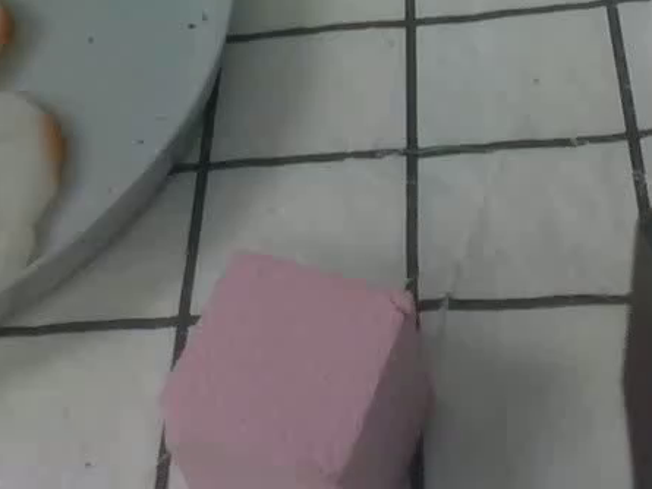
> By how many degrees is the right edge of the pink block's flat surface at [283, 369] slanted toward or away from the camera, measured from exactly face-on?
15° toward.
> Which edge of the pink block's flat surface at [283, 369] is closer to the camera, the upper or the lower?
Lower.
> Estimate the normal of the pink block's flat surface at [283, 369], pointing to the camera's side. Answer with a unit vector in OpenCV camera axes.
(-0.21, -0.54, -0.82)
